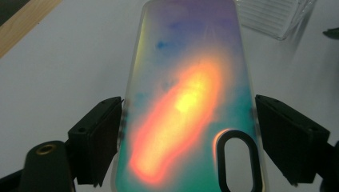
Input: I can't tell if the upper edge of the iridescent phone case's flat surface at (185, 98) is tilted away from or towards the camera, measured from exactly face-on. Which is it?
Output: away
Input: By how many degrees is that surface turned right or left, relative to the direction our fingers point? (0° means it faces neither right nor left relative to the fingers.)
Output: left by 6°
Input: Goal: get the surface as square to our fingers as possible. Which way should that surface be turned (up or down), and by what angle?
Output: turn it down by 44°
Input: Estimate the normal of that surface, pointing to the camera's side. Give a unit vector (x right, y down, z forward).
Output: x=-0.08, y=-0.44, z=-0.89
